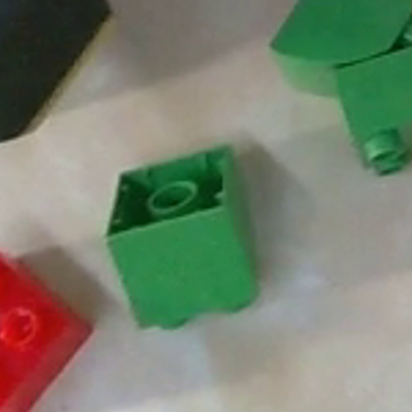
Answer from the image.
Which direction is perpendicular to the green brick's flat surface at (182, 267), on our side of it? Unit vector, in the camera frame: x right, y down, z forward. (-0.02, 0.52, -0.86)
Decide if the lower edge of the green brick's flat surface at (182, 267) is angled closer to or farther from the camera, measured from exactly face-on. Farther from the camera.
